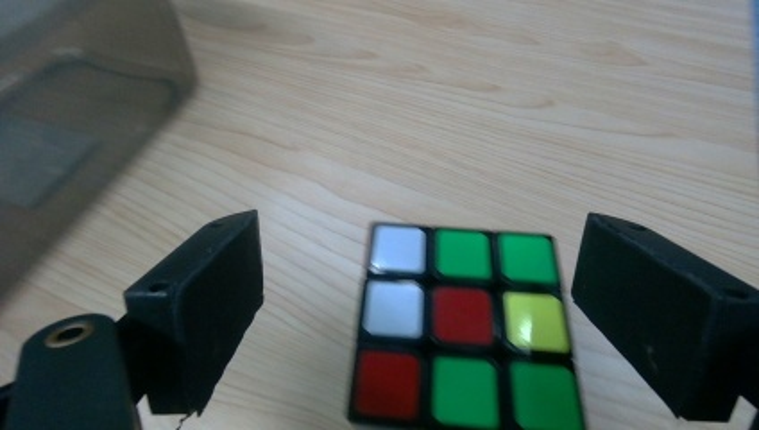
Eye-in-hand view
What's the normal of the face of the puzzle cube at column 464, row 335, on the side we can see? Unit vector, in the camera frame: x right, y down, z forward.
x=-0.02, y=-0.56, z=-0.83
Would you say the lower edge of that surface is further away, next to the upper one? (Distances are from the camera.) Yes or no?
no
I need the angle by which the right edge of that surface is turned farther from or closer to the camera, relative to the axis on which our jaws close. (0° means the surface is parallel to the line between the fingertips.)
2 deg closer
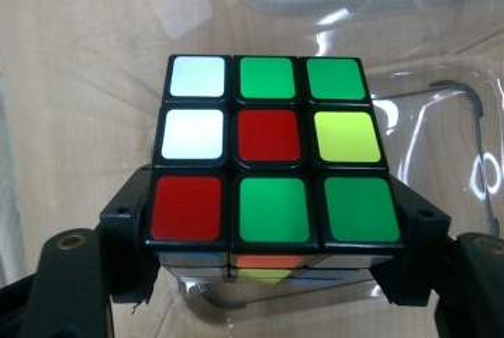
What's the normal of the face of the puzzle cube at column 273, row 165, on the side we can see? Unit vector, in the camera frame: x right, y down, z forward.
x=0.06, y=-0.46, z=-0.88
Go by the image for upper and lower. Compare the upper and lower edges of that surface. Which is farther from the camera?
upper
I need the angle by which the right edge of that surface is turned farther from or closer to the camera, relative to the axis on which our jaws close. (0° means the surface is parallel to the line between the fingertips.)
1 deg closer
